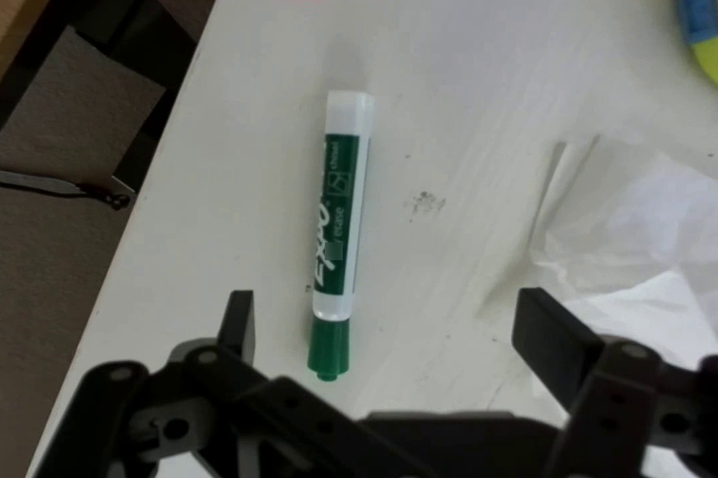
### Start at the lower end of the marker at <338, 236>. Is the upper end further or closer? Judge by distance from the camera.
Closer.

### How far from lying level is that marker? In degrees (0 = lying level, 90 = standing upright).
1°.

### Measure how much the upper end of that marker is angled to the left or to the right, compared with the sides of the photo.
To the right by 4°.

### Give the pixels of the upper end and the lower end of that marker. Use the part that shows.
<349, 91> and <327, 381>

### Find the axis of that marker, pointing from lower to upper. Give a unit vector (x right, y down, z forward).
(0.08, -0.98, -0.19)

